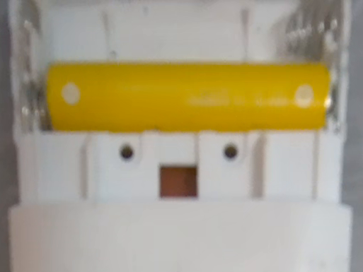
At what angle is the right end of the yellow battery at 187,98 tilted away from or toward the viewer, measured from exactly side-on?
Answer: 2 degrees toward the viewer.
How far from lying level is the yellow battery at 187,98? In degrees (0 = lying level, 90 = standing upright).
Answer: 0 degrees.
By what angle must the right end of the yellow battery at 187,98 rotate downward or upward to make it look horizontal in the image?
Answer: Turn it 1 degree downward.
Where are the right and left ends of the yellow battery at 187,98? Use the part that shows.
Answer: 329,96 and 46,99
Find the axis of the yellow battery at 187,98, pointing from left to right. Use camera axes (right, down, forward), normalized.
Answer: (1.00, -0.01, -0.04)
